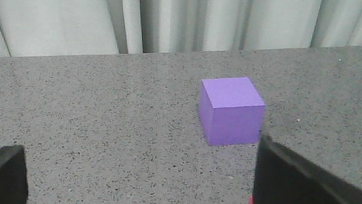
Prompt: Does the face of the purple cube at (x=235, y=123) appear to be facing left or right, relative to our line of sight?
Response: right

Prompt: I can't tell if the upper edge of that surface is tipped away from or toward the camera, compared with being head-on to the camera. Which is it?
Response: toward

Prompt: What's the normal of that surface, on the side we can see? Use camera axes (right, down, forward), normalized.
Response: [0.16, 0.60, -0.79]

